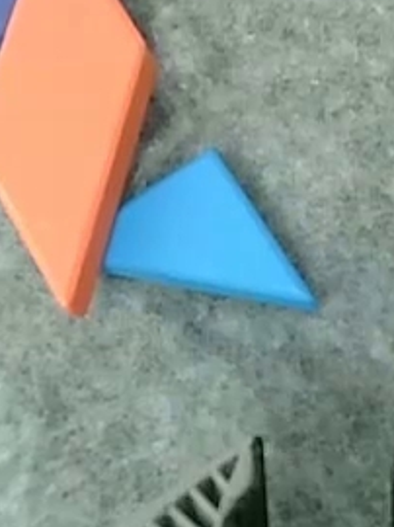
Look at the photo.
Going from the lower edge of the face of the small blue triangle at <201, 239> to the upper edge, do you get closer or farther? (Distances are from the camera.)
Farther.
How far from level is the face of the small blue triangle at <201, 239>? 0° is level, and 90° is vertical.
2°.
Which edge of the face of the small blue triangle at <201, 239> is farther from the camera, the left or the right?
Left.
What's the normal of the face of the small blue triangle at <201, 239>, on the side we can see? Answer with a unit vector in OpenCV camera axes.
x=-0.24, y=-0.29, z=-0.93
